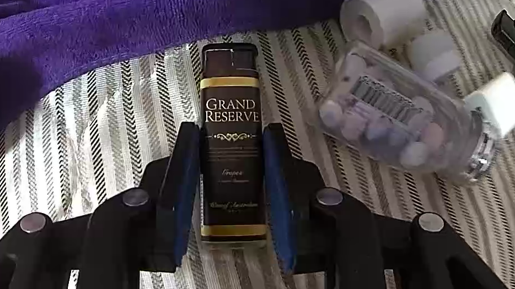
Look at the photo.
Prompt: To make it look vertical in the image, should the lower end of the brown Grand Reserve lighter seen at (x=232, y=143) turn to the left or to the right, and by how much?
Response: turn it to the left by 2 deg

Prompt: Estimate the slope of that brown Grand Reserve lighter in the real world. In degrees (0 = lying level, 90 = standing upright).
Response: 1 deg

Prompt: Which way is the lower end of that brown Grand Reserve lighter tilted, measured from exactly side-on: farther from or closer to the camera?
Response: closer to the camera

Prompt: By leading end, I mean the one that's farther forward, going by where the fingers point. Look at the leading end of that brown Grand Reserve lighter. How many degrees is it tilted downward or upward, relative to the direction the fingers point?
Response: upward by 49 deg

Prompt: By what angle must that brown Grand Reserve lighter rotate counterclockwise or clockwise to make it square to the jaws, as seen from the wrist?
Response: turn it clockwise by 3 deg

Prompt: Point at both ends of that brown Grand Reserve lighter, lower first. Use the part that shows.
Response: (x=236, y=243) and (x=228, y=43)

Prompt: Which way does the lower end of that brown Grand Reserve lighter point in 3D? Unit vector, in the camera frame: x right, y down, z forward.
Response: (0.06, 0.98, -0.16)

